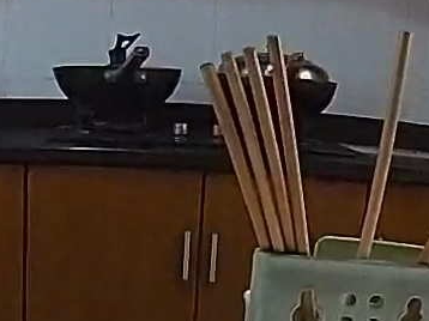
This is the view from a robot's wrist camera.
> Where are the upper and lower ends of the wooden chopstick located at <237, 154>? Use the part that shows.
<207, 63> and <266, 247>
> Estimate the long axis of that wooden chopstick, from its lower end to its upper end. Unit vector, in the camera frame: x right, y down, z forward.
x=-0.28, y=-0.84, z=-0.47
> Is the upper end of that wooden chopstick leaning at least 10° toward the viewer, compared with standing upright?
yes
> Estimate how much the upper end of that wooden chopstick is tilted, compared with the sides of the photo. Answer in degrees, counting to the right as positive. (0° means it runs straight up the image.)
-18
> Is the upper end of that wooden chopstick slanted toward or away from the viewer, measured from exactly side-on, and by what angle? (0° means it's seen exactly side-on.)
29° toward the viewer
